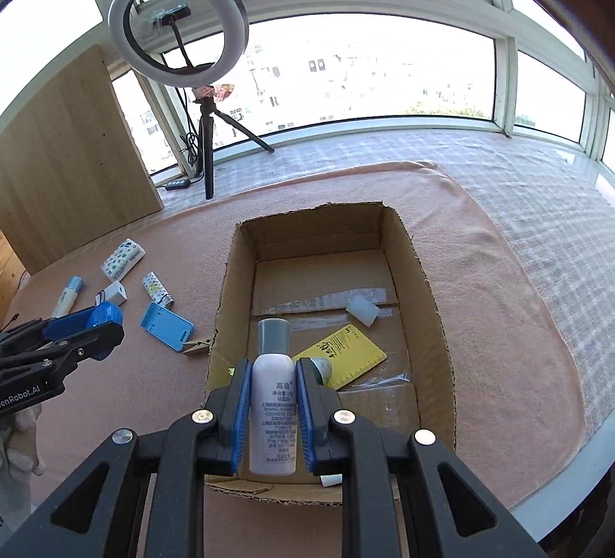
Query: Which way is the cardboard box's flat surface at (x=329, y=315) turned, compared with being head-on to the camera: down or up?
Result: Up
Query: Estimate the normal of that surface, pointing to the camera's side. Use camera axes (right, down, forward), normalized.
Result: (-0.14, -0.62, -0.78)
